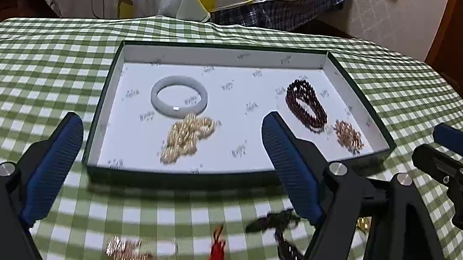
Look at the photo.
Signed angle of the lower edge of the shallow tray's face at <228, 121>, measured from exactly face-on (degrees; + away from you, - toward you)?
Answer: -44
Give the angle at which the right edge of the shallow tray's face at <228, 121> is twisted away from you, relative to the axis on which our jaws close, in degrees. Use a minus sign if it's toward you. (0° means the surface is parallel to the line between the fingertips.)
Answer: 2
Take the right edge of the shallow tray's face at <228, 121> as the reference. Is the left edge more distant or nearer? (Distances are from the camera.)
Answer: Nearer
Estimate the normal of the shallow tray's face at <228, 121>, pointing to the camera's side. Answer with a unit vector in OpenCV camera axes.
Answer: [0.19, -0.66, -0.73]
